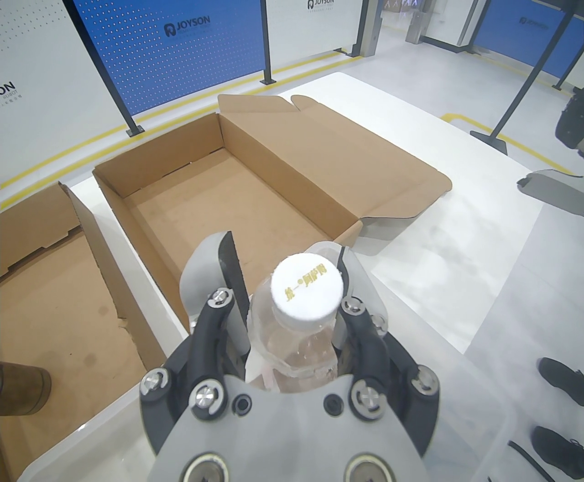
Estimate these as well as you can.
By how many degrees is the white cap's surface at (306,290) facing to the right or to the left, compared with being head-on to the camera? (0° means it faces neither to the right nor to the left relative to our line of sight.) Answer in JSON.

{"direction": "left", "degrees": 3}

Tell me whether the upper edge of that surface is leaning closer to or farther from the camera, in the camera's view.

farther

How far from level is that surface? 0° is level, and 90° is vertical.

10 degrees

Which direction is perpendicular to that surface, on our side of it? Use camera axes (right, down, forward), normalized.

x=-0.11, y=-0.61, z=-0.78

